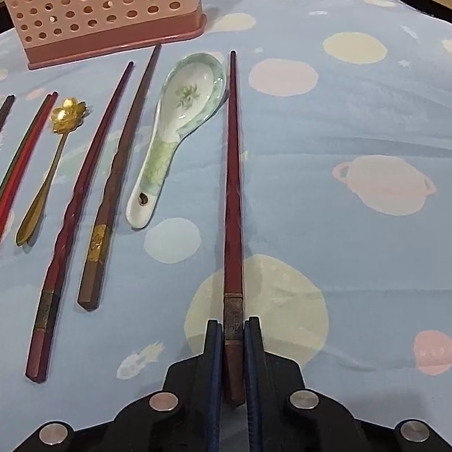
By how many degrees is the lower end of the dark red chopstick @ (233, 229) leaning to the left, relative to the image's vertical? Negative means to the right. 0
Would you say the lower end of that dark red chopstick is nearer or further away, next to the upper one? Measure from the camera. Nearer.
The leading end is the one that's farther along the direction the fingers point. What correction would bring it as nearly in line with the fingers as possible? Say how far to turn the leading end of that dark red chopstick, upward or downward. Turn it down by 40°.
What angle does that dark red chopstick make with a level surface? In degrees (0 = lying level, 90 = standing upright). 2°.
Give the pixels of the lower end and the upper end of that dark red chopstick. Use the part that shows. (233, 407) and (233, 51)
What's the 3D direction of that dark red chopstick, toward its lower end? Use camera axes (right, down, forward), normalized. x=-0.01, y=0.79, z=-0.62
